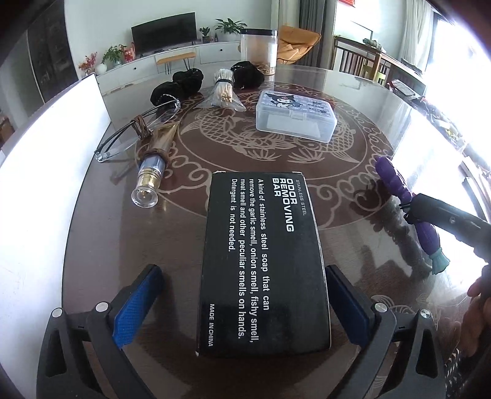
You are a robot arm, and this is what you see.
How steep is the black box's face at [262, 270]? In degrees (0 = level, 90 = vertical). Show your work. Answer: Normal (right, down, forward): (-0.01, -0.62, -0.79)
Up: (0.01, -0.61, -0.79)
Result: 1°.
